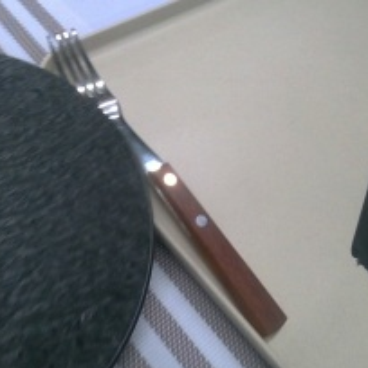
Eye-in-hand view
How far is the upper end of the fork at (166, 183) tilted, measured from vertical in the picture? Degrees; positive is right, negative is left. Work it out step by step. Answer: Ends: upper (53, 33); lower (276, 330)
Result: -37
